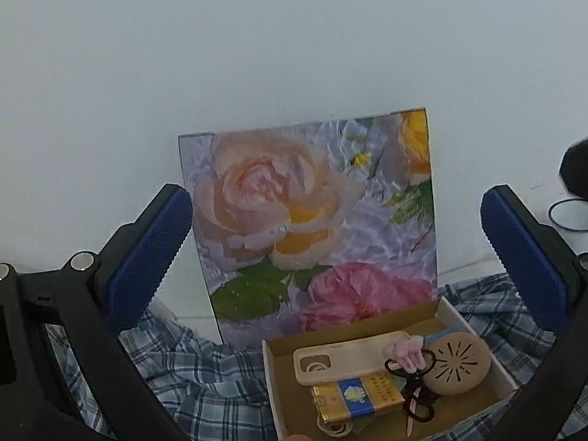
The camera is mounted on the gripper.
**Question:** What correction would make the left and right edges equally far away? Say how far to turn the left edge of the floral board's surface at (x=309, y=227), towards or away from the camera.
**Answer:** Turn it 3° away from the camera

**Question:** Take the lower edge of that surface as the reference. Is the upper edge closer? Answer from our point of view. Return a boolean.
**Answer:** True

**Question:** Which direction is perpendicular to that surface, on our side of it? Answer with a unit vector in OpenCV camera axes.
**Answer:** [0.01, 0.29, -0.96]

